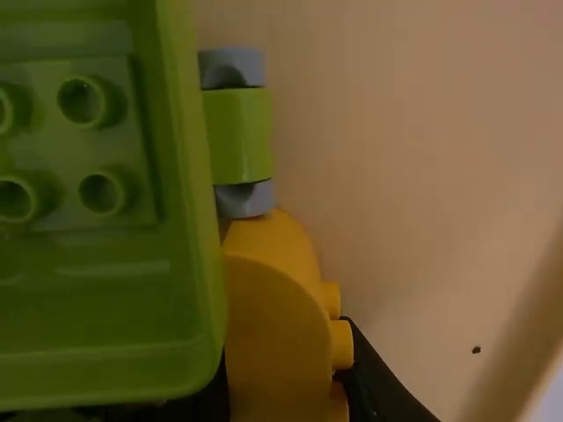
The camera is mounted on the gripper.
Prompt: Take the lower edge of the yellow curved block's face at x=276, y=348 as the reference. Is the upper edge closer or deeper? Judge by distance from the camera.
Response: Closer.

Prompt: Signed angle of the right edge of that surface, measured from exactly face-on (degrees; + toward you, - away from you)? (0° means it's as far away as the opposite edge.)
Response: 3

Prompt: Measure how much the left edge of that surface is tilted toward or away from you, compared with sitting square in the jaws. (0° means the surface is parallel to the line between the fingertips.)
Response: 1° away.

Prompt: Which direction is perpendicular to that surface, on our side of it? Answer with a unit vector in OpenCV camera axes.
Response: x=-0.03, y=0.26, z=-0.97

